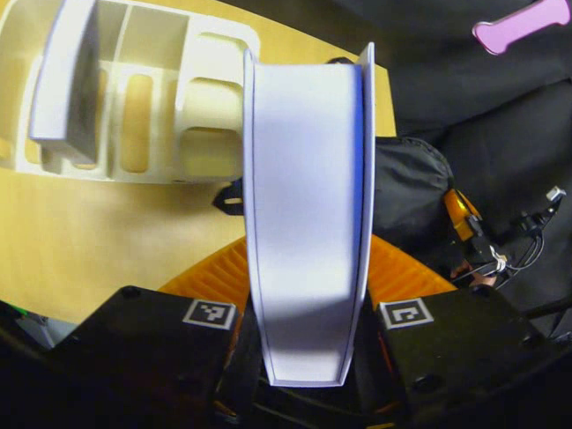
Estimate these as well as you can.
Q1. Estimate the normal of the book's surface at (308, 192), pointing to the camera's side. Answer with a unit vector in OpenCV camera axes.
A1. [-0.03, 0.30, -0.95]

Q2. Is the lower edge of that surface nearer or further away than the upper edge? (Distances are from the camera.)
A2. Further away.

